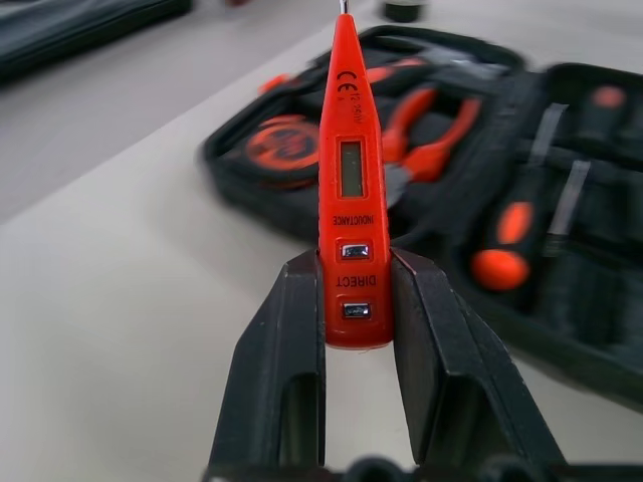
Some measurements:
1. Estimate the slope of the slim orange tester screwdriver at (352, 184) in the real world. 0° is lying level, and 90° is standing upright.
23°
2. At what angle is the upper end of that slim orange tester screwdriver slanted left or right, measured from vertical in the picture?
3° left
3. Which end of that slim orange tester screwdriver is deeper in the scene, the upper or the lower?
the upper end
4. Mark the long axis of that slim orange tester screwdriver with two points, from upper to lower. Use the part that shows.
(343, 0) and (359, 348)
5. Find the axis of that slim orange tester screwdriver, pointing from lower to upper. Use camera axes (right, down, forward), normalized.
[-0.02, -0.95, 0.31]
